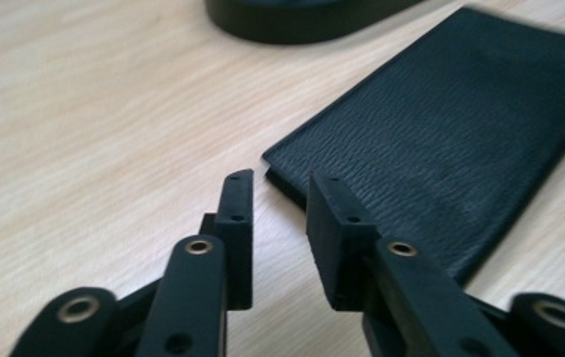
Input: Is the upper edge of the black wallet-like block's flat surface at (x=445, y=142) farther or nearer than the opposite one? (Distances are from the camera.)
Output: Farther.
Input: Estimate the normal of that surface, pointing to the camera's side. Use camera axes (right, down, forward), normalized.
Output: x=0.00, y=-0.58, z=-0.82
